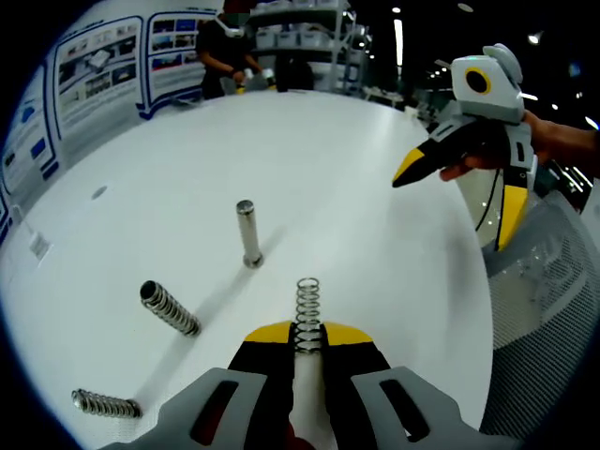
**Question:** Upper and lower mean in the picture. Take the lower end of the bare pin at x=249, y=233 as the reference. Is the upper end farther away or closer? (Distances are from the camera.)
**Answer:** Closer

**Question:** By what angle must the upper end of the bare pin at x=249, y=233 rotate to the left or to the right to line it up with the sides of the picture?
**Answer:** Turn it to the right by 11 degrees

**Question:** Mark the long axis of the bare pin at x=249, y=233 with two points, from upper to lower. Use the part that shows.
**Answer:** x=243, y=200 and x=255, y=266

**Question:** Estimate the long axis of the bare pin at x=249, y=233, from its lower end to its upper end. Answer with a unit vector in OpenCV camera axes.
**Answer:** [0.06, -0.71, -0.70]

